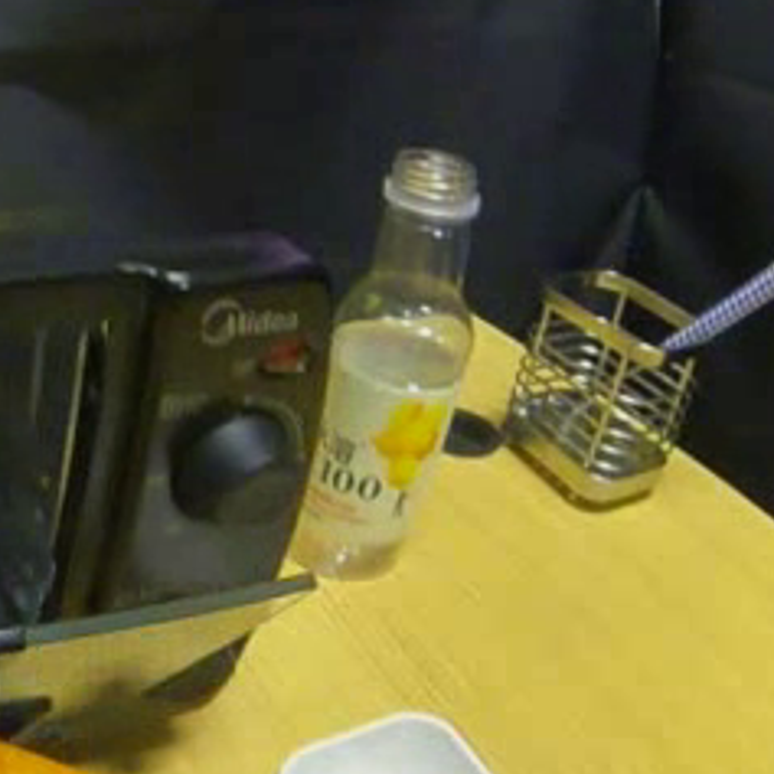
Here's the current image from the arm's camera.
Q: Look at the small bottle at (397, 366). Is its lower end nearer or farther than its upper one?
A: farther
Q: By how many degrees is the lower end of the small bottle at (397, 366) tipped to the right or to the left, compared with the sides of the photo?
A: 11° left
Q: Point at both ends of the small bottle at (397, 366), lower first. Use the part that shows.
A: (342, 580) and (426, 149)
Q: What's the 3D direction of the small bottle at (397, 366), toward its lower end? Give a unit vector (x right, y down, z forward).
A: [-0.18, 0.95, 0.24]
